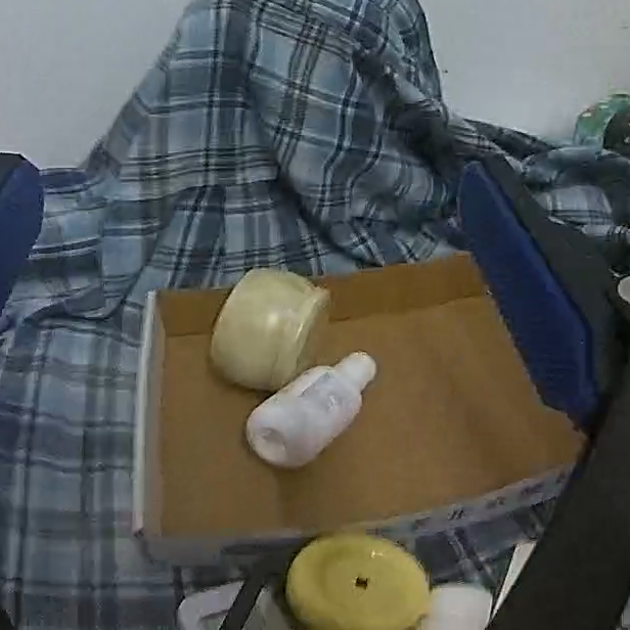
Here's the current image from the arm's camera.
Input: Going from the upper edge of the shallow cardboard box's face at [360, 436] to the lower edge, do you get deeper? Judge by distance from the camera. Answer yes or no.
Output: no
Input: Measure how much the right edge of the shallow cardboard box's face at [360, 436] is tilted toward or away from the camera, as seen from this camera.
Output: away by 5 degrees
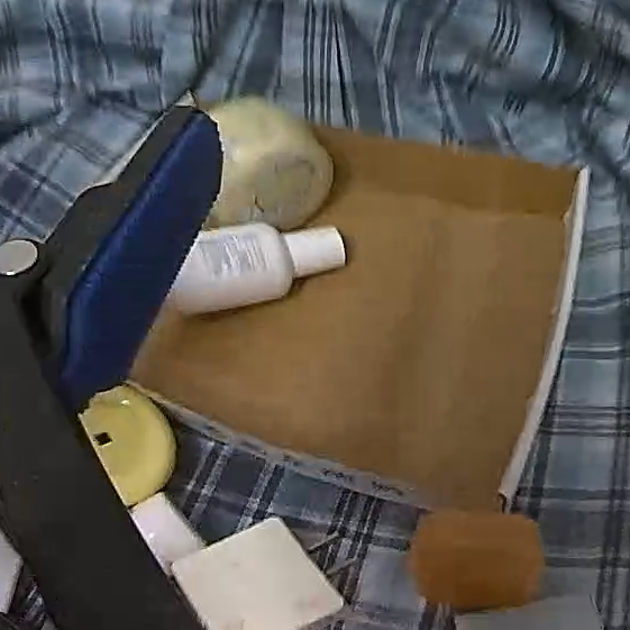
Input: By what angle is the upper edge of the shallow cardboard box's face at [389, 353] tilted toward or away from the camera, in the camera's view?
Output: away by 30 degrees
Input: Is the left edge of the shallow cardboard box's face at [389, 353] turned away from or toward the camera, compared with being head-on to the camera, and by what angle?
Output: away by 6 degrees
